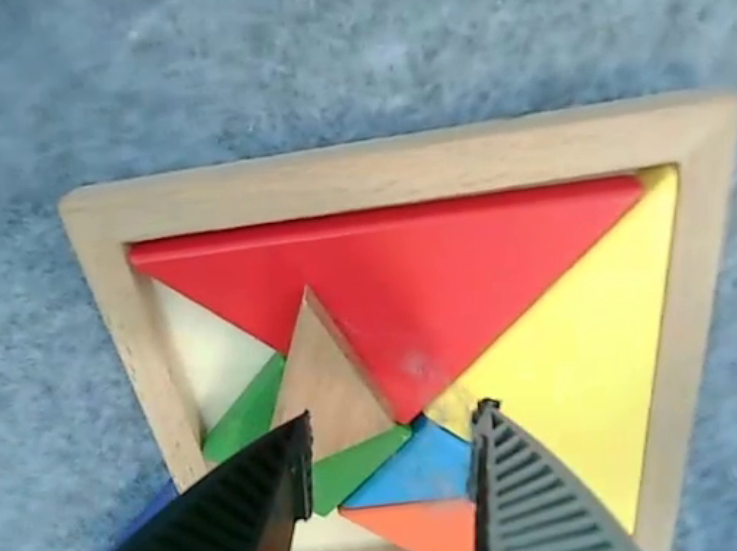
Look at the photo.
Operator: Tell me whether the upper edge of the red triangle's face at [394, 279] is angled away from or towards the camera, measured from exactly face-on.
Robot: towards
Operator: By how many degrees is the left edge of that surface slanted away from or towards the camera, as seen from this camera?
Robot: 3 deg towards
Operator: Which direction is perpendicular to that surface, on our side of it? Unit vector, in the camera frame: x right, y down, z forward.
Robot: [0.01, 0.45, -0.89]
